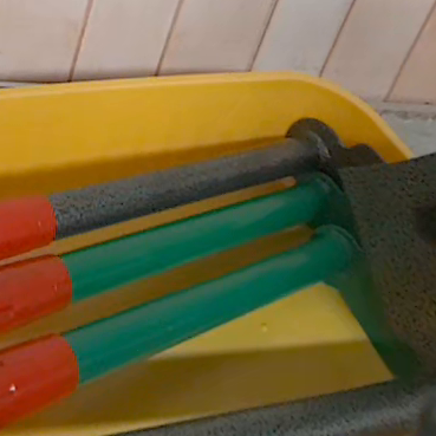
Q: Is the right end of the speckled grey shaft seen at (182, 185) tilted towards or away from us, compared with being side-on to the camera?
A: away
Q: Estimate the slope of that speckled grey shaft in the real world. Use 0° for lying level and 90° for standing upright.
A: 9°
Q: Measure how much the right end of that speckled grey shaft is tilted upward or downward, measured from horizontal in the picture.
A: 14° up
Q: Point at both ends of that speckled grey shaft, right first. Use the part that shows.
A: (317, 151) and (54, 218)
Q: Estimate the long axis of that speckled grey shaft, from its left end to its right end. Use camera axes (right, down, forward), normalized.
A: x=0.66, y=-0.20, z=0.72
